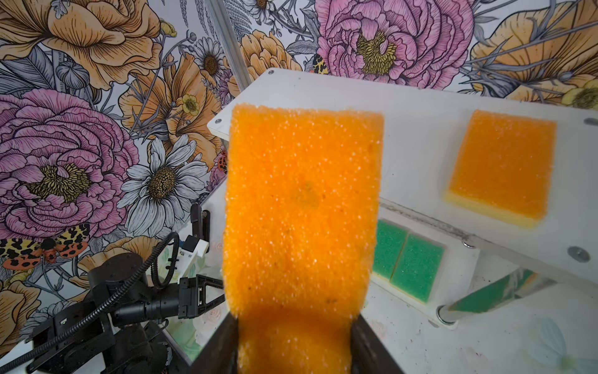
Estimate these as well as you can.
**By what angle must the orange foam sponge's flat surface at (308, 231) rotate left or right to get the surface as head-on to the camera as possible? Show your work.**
Normal (right, down, forward): [0.03, -0.08, -1.00]
Result: turn it left by 4 degrees

